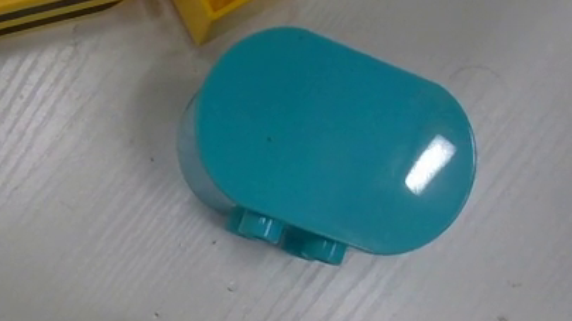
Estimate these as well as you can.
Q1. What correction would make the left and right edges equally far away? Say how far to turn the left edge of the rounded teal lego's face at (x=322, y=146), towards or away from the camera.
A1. turn it away from the camera by 20 deg

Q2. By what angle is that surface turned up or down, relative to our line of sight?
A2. up by 7 deg

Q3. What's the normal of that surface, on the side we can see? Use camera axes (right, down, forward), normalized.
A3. x=0.29, y=-0.09, z=-0.95

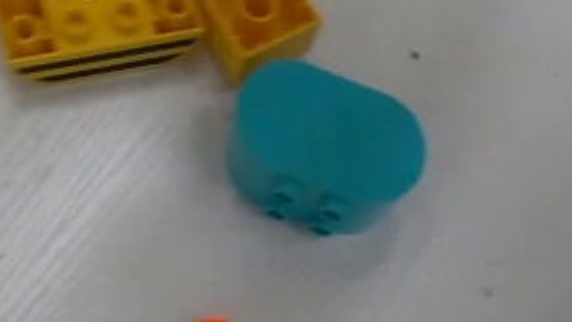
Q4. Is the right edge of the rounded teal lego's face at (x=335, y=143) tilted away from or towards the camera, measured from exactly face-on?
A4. away

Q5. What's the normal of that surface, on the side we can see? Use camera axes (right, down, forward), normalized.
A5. x=0.18, y=-0.36, z=-0.92

